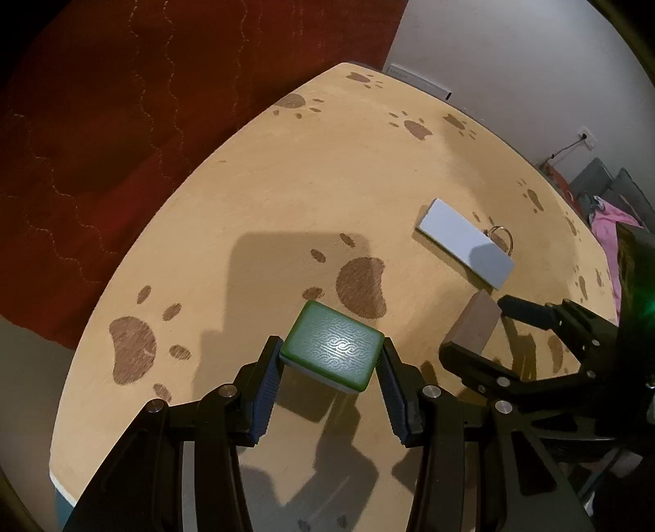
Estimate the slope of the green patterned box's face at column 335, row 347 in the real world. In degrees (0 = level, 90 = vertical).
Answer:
8 degrees
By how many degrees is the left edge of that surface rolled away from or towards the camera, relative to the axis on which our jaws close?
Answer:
8 degrees towards the camera
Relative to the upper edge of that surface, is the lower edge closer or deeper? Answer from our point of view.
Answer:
closer
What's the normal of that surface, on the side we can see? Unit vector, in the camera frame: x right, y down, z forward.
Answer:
(0.15, -0.53, -0.83)
